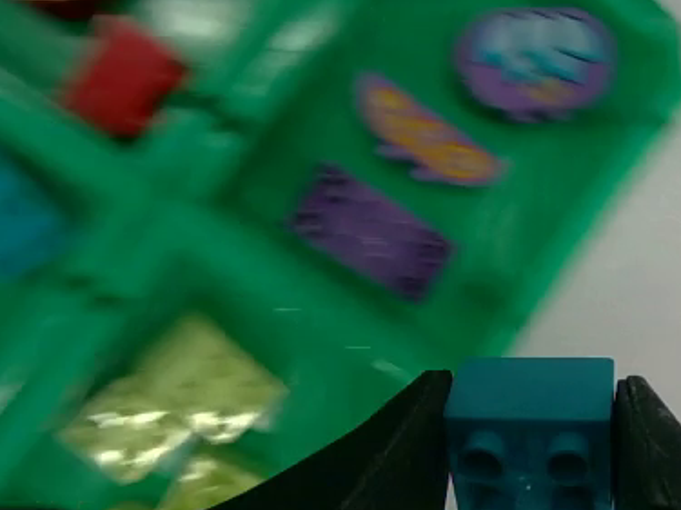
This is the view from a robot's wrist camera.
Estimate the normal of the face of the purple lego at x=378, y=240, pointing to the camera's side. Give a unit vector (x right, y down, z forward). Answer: x=0.09, y=0.08, z=-0.99
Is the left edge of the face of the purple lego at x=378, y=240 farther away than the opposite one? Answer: nope
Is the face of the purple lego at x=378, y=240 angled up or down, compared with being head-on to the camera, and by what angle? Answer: down by 3°
